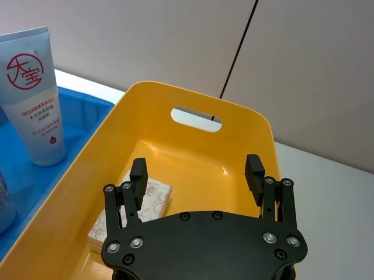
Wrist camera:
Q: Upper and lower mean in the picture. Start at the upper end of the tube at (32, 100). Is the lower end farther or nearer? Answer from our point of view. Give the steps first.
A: Ends: lower (47, 166); upper (15, 24)
Axis, upper to lower (right, down, forward): [-0.23, 0.74, 0.63]
Result: farther
